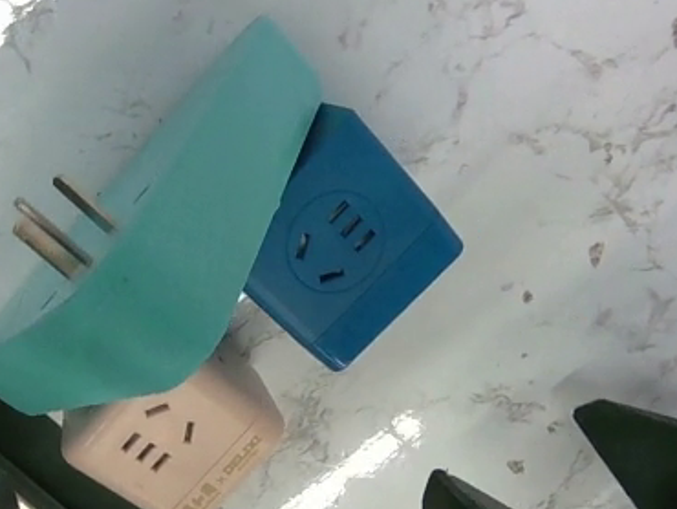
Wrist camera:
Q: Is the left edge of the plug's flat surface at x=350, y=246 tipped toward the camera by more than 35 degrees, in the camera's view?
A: Nope
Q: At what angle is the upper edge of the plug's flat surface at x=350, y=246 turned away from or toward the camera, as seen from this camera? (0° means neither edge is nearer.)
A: 15 degrees toward
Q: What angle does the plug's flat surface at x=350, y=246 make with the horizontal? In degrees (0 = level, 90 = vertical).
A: 1 degree
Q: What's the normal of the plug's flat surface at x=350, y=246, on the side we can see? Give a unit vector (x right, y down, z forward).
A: x=0.34, y=0.24, z=-0.91
